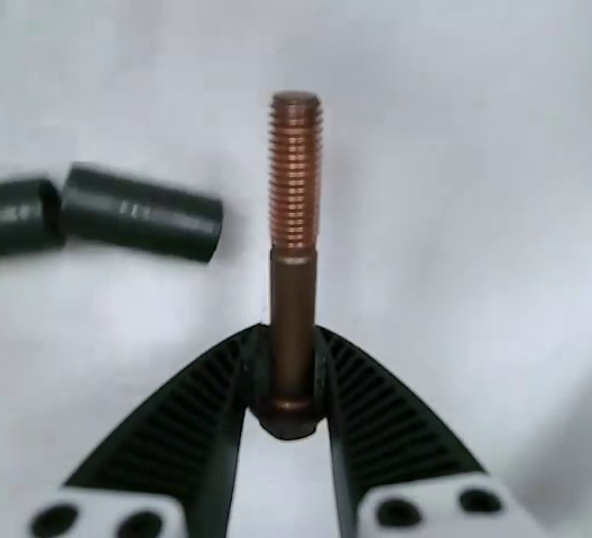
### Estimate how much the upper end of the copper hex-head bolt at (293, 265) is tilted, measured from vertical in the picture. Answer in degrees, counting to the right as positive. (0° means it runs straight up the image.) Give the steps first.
Ends: upper (296, 92); lower (290, 438)
Result: 1

